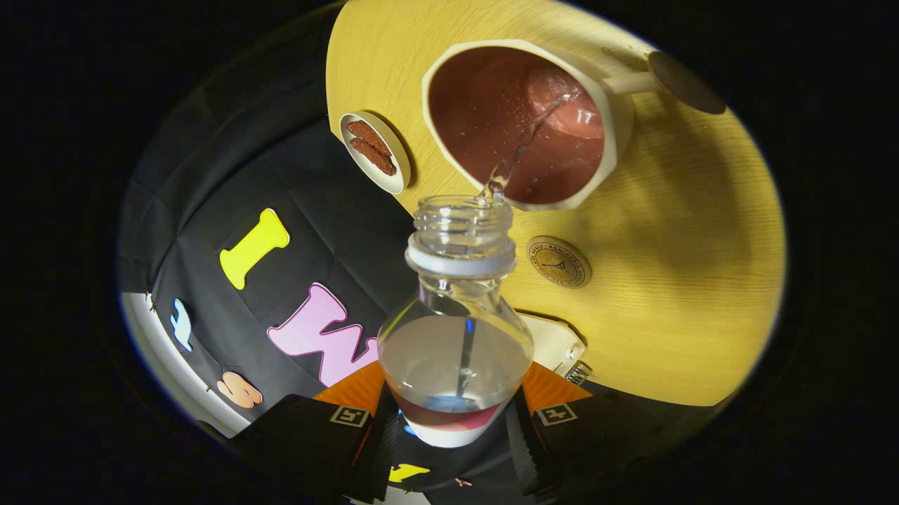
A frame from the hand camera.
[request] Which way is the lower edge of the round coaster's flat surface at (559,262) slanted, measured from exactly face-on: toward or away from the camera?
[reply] away from the camera
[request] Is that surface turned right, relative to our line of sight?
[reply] no
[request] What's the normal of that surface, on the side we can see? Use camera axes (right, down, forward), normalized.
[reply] (-0.74, 0.63, -0.25)
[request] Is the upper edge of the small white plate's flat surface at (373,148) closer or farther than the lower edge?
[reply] closer
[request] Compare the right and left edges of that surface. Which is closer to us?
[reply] the right edge
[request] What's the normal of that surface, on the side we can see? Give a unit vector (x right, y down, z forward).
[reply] (-0.65, 0.68, -0.34)
